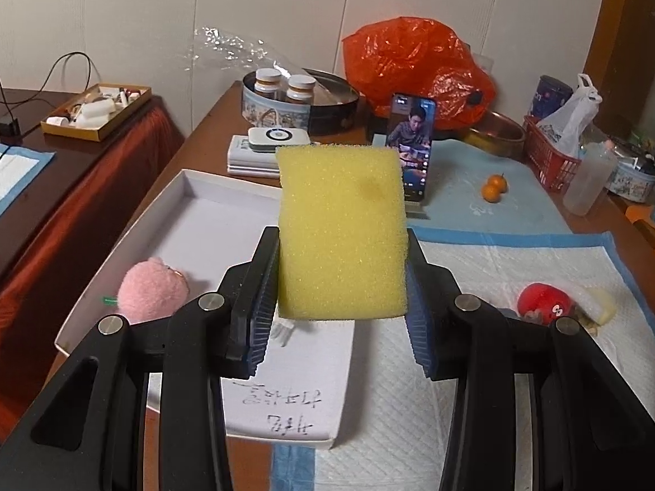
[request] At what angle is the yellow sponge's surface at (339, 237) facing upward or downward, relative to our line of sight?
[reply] 7 degrees up
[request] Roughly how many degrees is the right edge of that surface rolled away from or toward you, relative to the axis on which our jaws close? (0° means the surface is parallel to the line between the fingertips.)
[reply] 1 degree away
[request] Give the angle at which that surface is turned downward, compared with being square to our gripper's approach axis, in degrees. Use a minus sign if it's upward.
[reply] -36
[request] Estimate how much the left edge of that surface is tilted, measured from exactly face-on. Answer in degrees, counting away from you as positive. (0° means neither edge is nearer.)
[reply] -2
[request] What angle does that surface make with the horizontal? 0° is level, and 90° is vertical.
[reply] 40 degrees
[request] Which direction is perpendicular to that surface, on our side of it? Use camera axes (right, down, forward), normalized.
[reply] [0.00, -0.11, -0.99]
